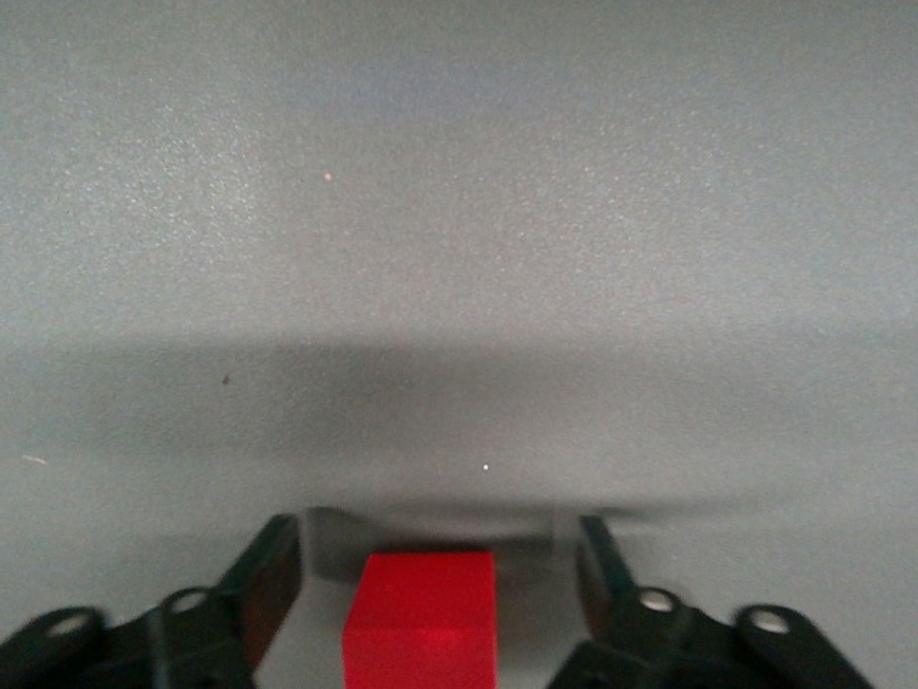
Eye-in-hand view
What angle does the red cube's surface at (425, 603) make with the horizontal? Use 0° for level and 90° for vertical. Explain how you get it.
Normal (right, down, forward): [-0.03, -0.98, -0.18]
Up: [-0.02, 0.12, -0.99]
Result: 86 degrees.
